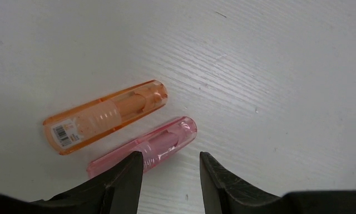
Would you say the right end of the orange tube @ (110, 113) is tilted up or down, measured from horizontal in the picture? up
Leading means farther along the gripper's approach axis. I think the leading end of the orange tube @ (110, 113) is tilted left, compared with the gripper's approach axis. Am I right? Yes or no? no
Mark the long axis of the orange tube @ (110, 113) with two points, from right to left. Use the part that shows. (165, 89) and (48, 141)
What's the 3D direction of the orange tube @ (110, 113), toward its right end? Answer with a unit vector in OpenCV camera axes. [0.88, -0.40, 0.26]
